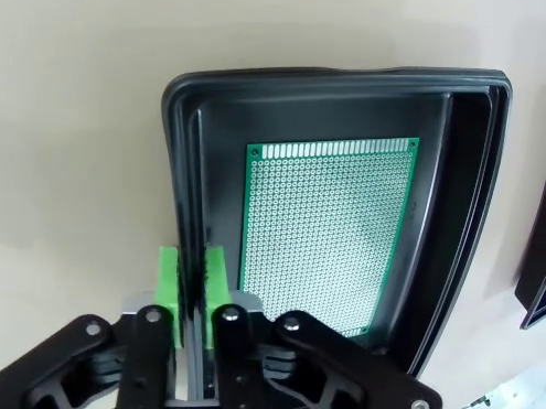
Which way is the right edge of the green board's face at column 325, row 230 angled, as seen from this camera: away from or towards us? away
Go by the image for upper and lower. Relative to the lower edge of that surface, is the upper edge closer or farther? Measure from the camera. closer
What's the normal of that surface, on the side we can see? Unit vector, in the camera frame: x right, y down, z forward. x=0.27, y=0.48, z=-0.84
